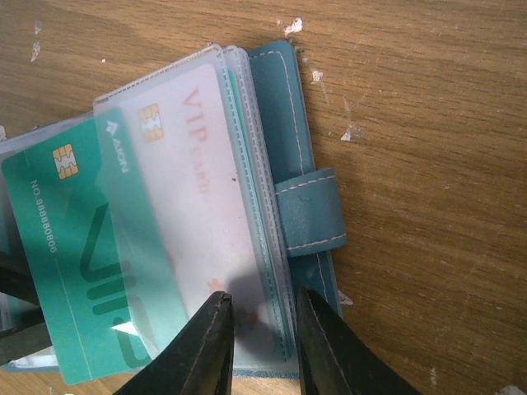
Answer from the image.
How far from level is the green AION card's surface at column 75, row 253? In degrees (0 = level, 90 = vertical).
10°
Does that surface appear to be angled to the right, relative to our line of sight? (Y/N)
N
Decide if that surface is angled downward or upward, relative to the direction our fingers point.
up
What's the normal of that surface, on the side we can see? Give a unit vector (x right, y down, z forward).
(-0.20, 0.00, -0.98)
